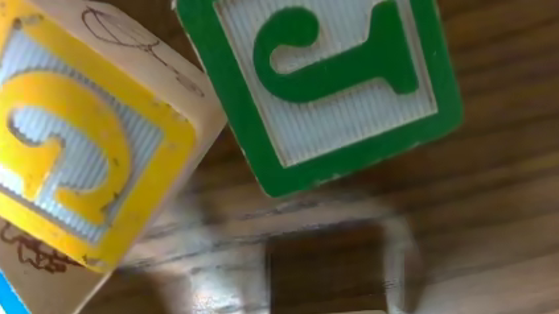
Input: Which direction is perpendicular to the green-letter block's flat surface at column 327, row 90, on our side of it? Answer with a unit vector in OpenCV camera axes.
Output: x=-0.09, y=0.27, z=-0.96
